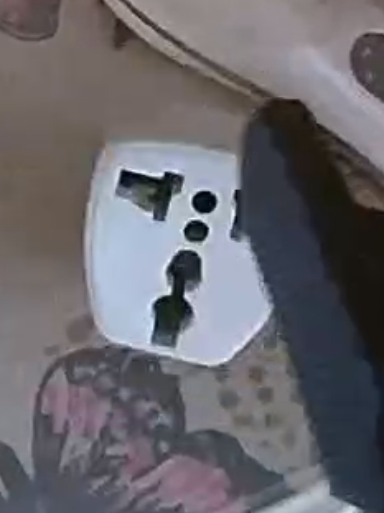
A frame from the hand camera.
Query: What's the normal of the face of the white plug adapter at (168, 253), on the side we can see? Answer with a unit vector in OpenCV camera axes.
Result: [-0.14, 0.32, -0.94]
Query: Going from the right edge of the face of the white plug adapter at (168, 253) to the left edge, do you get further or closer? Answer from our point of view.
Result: Further
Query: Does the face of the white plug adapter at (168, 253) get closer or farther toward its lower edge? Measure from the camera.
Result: Farther
